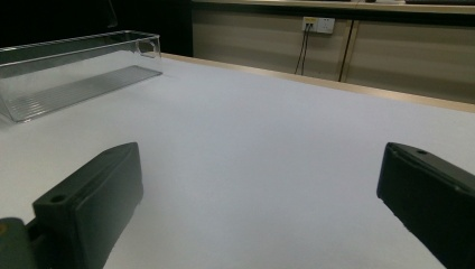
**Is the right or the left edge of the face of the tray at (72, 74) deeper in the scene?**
right

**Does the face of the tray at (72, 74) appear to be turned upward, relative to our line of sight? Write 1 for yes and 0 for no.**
0

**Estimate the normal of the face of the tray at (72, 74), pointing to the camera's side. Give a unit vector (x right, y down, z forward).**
[0.83, 0.33, -0.45]

